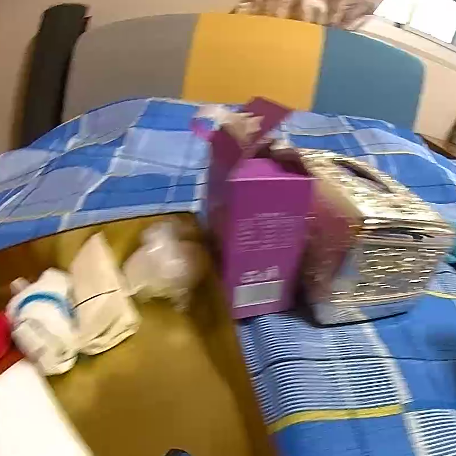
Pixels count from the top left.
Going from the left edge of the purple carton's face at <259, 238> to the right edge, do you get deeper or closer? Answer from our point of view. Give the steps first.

Normal (right, down, forward): (0.25, 0.44, -0.86)
Result: Deeper

